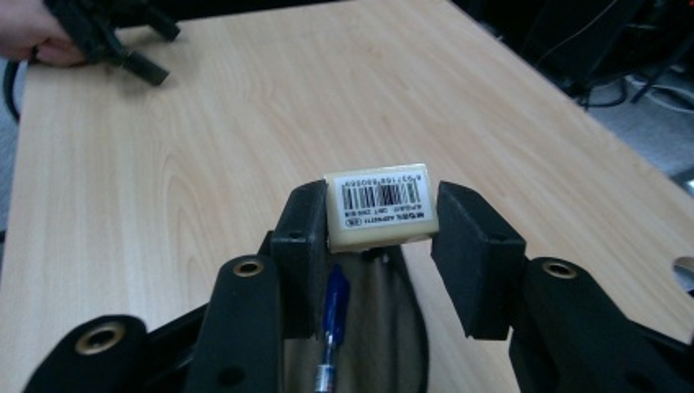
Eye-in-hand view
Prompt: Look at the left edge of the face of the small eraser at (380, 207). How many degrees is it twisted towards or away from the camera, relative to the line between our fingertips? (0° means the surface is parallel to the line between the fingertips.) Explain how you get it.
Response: Normal (right, down, forward): (0.05, -0.24, -0.97)
Line between the fingertips: (1.00, 0.01, 0.01)
Result: 3 degrees towards.

